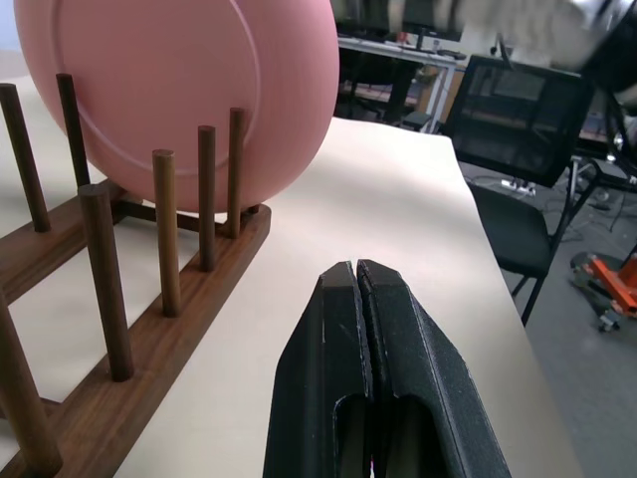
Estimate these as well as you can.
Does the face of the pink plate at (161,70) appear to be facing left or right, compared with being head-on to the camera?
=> Left
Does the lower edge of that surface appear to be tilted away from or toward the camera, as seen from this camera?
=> Away from the camera
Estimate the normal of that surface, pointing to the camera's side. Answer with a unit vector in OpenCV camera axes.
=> x=-0.21, y=0.52, z=-0.83
